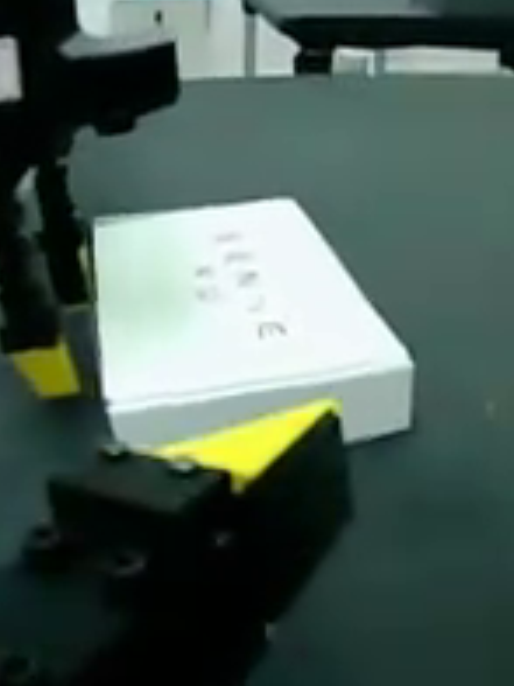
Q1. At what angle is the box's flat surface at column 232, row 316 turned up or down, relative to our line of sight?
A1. 59 degrees up.

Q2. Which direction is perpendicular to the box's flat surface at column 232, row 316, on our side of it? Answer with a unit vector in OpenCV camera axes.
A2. (-0.07, -0.83, -0.55)

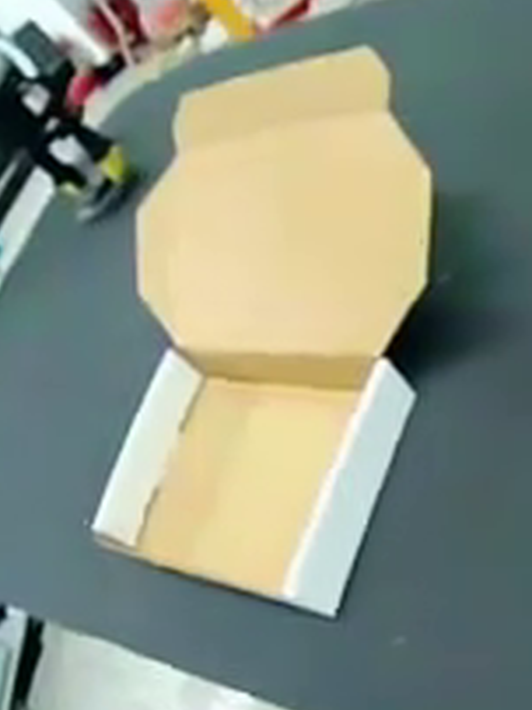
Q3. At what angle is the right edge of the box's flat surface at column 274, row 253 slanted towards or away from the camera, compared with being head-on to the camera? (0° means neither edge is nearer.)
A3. 44 degrees towards.

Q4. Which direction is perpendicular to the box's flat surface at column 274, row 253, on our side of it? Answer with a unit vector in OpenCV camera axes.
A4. (-0.70, 0.08, -0.70)

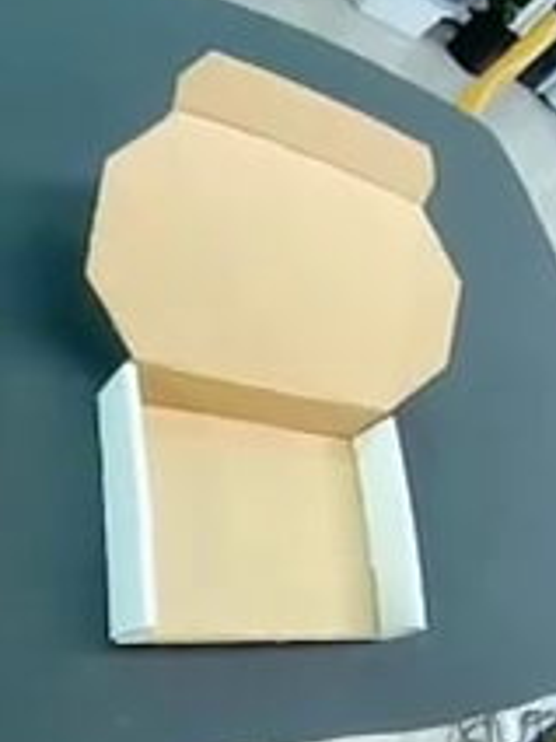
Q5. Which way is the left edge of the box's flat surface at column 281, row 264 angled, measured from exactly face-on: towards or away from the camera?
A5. Towards.

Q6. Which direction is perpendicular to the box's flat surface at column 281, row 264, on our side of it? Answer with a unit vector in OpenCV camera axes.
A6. (0.55, 0.17, -0.82)

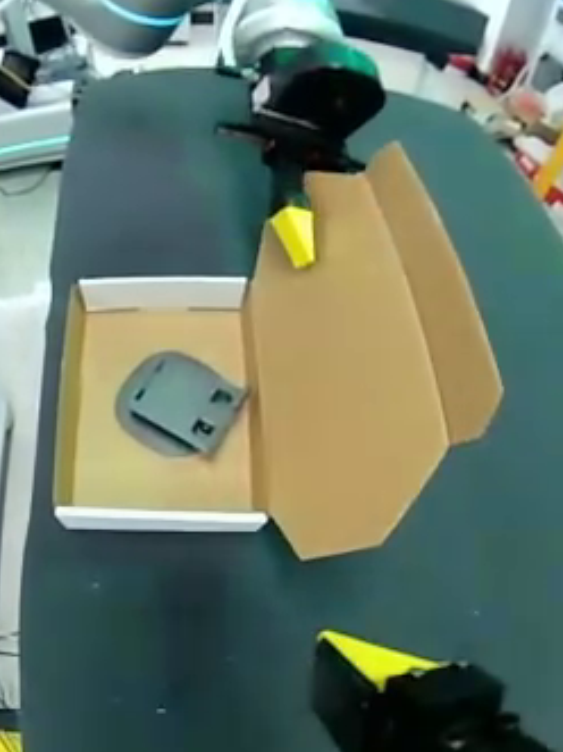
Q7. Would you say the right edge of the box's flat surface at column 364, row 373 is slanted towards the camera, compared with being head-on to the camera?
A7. Yes.

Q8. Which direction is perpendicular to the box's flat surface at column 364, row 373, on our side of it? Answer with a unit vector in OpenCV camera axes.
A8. (-0.85, -0.16, -0.49)

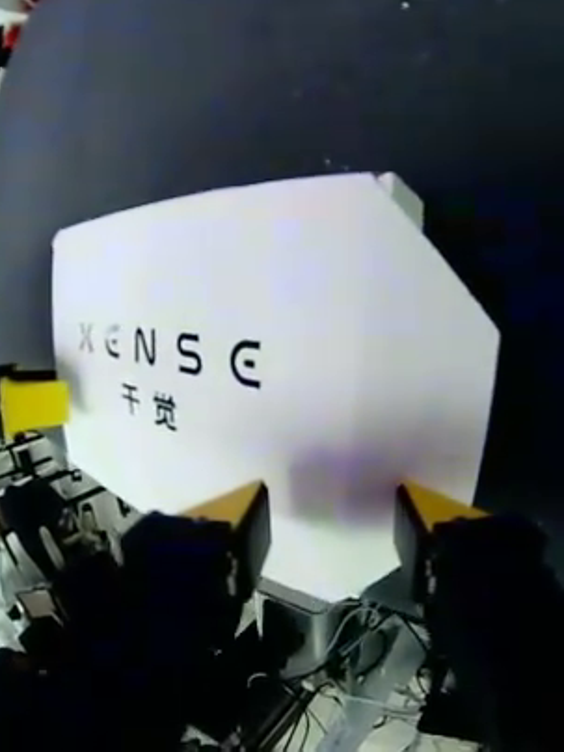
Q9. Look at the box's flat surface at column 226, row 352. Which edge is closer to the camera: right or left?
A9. Right.

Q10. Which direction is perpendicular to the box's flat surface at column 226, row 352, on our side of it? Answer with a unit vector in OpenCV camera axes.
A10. (-0.54, 0.16, -0.83)

